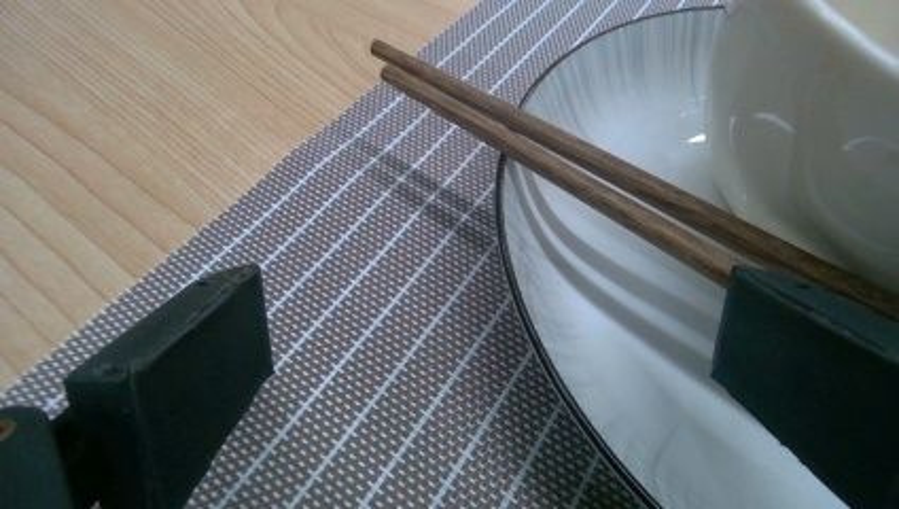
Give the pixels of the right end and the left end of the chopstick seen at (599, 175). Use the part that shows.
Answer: (891, 325) and (367, 56)
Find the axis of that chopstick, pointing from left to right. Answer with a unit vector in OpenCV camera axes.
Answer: [0.79, 0.52, -0.33]
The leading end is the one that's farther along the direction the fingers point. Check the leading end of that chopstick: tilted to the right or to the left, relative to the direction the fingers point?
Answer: left
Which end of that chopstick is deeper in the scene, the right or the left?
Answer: left
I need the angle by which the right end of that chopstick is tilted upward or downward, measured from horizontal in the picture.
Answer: 27° down
